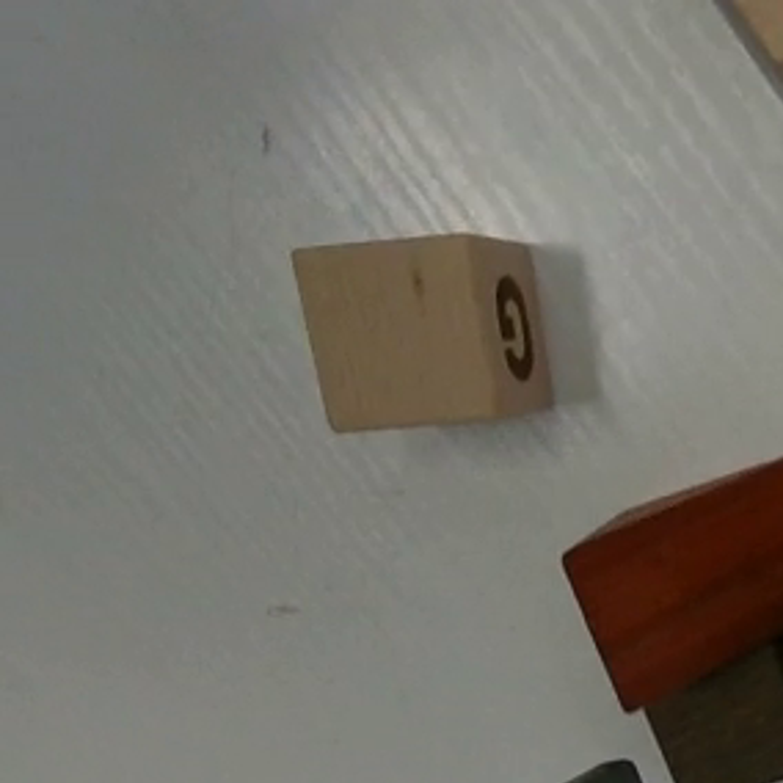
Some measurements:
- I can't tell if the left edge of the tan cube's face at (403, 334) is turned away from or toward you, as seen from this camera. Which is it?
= Away.
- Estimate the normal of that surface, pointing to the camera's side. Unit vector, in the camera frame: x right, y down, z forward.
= x=-0.42, y=0.07, z=-0.91
